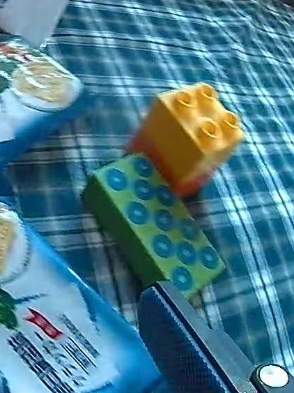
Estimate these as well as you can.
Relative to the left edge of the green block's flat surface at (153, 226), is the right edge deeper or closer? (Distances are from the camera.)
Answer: Deeper.
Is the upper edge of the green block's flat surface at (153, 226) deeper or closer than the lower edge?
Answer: Deeper.
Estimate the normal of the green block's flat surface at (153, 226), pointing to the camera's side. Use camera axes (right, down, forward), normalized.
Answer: [0.44, -0.51, -0.74]
